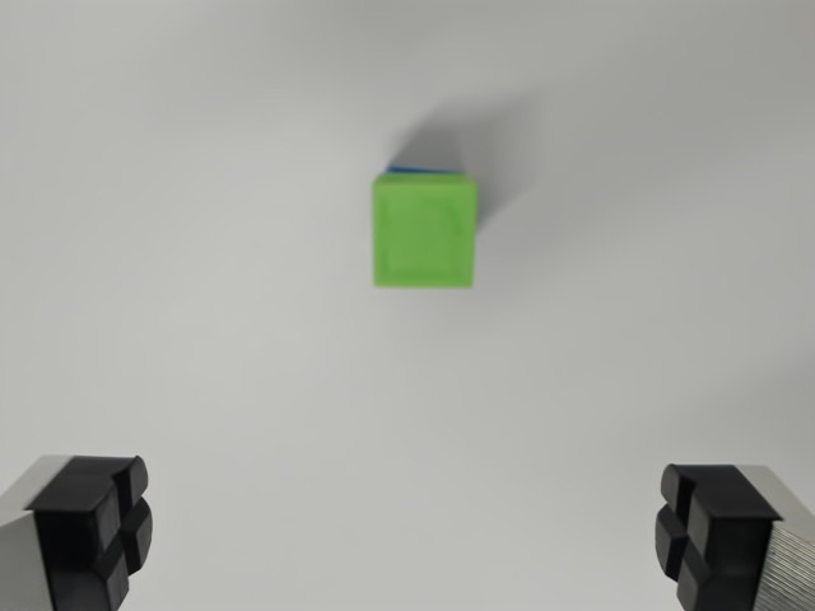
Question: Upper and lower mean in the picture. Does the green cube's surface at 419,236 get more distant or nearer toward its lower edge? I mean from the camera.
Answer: more distant

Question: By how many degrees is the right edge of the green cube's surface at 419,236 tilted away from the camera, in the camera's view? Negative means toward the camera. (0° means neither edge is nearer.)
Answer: 2

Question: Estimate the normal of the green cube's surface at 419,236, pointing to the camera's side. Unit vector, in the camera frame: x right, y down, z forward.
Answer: (0.02, 0.27, -0.96)

